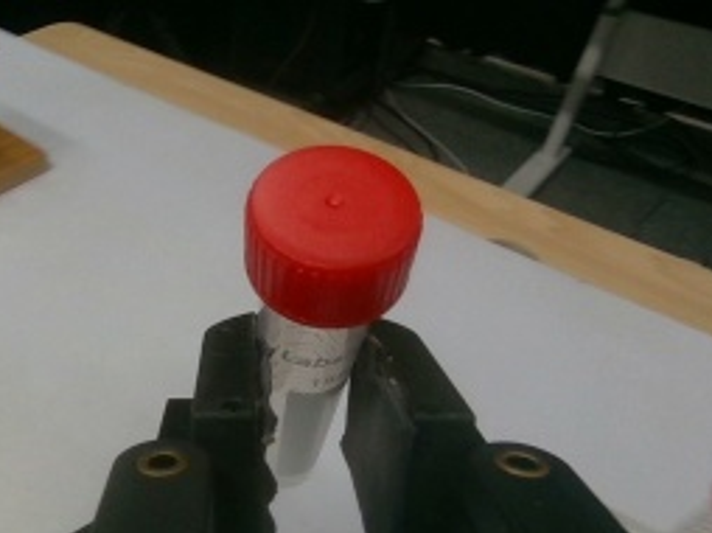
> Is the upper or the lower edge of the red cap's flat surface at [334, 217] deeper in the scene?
Upper.
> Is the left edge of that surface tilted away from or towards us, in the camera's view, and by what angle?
8° towards.
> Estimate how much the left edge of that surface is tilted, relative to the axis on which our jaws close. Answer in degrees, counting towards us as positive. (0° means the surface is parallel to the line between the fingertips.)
-1
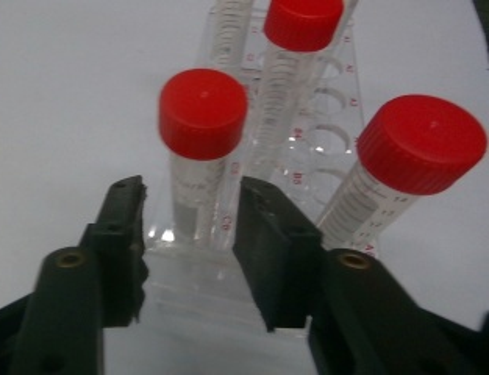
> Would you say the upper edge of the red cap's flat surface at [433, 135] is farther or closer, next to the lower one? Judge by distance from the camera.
Farther.
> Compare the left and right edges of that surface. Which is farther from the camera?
Right.
